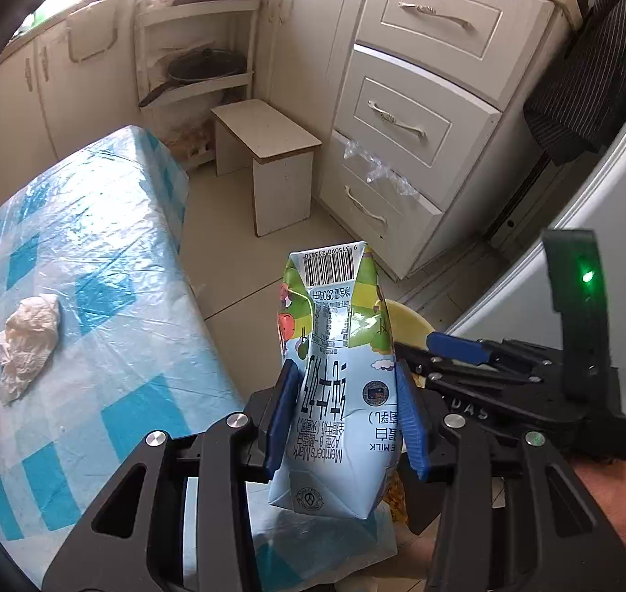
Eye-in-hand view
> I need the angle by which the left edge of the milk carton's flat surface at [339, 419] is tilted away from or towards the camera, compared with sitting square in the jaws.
Away from the camera by 8°.
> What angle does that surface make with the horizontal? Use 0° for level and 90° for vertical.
16°.
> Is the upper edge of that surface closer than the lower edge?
No.
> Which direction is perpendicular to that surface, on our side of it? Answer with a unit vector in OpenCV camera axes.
x=-0.20, y=-0.55, z=-0.81
